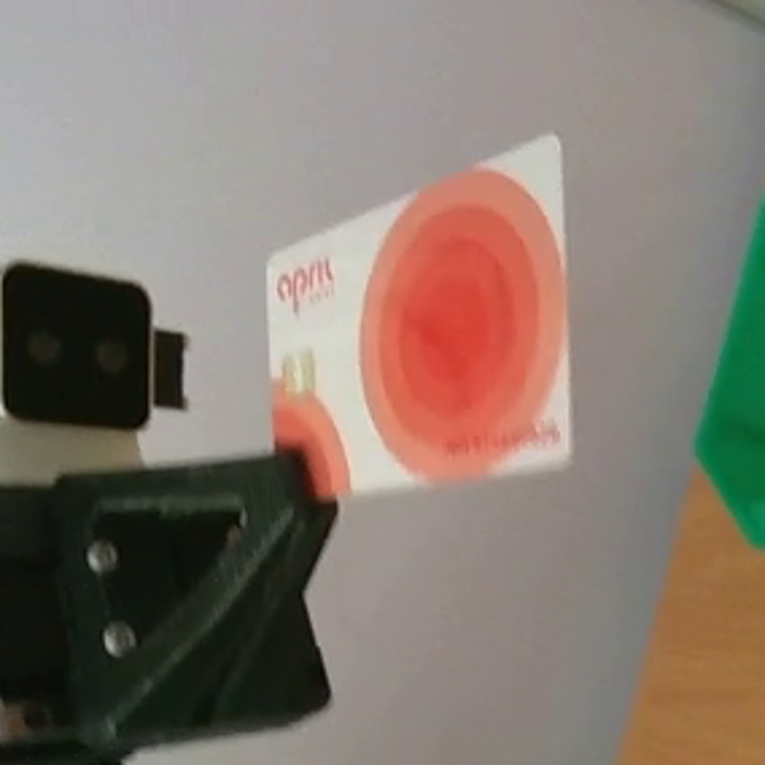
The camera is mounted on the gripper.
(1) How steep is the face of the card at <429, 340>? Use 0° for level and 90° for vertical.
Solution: 36°.
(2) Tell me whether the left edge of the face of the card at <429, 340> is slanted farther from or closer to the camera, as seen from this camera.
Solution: Farther.
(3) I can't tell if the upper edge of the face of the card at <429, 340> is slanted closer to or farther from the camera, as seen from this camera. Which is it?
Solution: Farther.
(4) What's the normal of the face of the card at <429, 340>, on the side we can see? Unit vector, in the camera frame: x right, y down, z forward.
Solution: [-0.76, -0.10, -0.64]
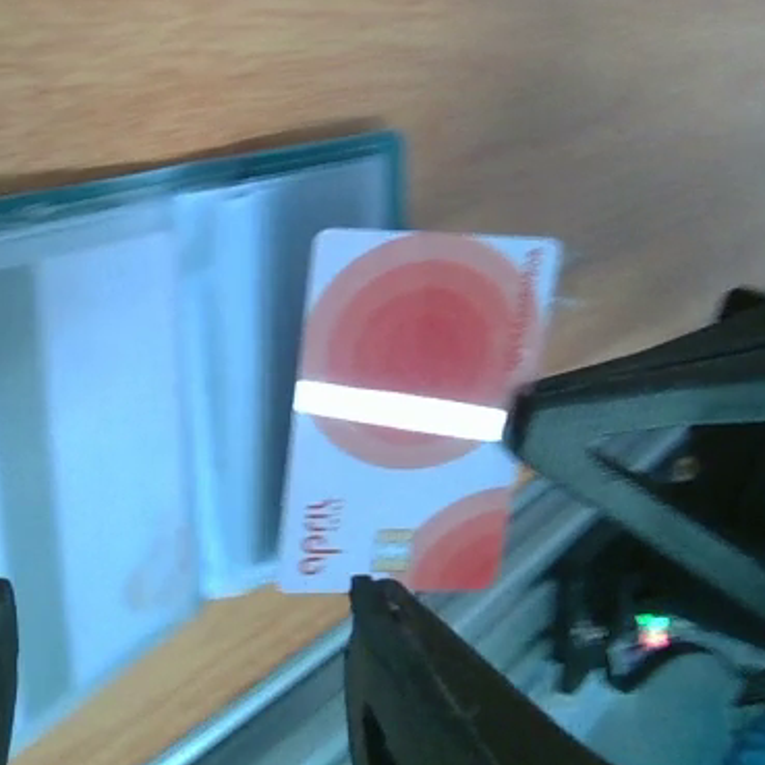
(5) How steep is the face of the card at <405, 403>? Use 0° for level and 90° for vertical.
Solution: 39°.
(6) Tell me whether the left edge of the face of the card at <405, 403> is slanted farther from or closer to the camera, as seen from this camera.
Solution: Closer.
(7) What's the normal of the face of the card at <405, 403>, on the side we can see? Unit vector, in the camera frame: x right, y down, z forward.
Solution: [0.29, 0.35, -0.89]
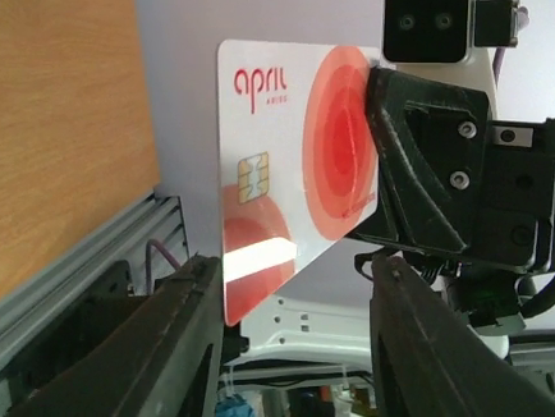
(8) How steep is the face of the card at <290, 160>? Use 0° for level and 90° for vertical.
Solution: 26°.
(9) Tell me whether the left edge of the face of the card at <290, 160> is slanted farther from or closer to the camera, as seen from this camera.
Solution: Closer.
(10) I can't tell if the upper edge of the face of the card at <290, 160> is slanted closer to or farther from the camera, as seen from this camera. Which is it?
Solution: Closer.
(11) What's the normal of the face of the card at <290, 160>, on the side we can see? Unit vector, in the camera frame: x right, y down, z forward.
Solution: [0.86, 0.18, -0.48]
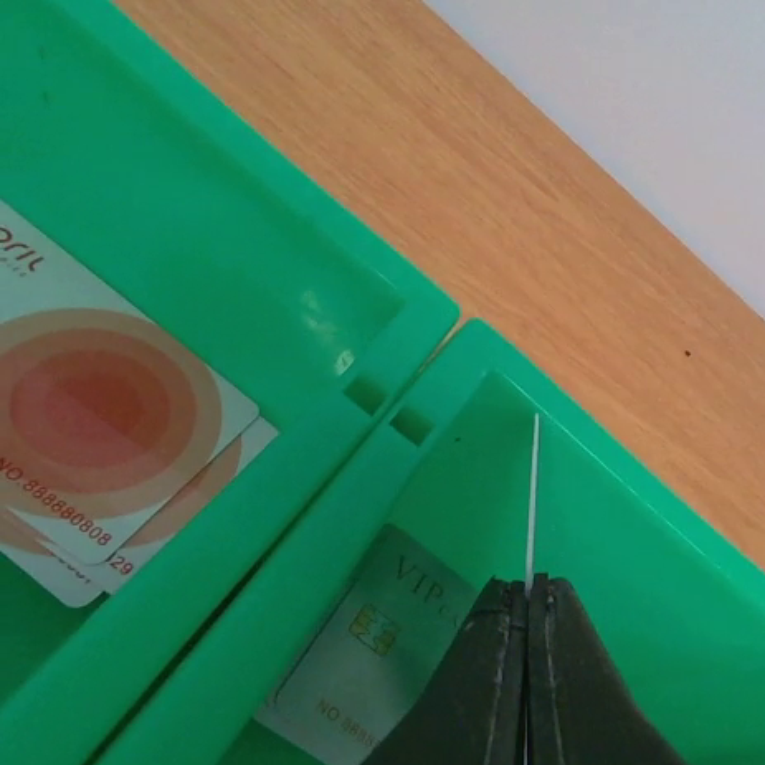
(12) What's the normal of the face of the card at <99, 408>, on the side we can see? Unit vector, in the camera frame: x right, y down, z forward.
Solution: [0.41, -0.49, -0.77]
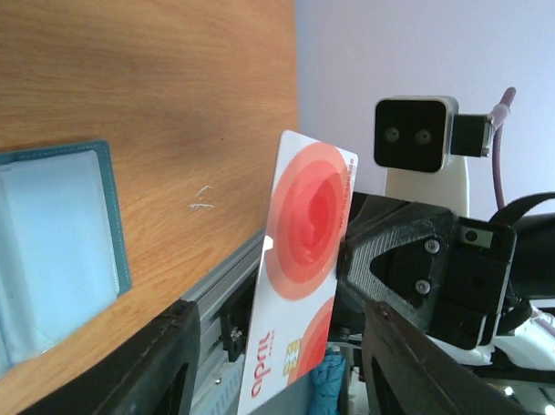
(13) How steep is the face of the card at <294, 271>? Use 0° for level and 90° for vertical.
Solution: 20°.
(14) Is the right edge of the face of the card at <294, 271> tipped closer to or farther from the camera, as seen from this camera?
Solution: Farther.
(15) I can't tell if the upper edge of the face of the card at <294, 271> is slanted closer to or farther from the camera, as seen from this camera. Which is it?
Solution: Closer.
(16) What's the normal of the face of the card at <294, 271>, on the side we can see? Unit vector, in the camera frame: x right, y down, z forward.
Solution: [0.78, 0.18, -0.60]
